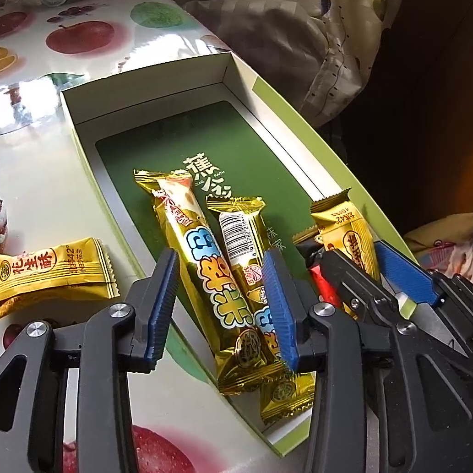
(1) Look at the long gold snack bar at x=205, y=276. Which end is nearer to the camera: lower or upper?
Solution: lower
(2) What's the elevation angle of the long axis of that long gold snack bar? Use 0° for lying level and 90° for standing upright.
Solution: 7°
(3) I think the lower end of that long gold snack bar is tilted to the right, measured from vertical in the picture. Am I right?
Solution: yep
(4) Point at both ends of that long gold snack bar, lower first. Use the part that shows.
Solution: x=256, y=387 and x=160, y=161
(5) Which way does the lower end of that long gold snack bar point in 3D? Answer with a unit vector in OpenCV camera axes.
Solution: x=0.41, y=0.83, z=-0.38
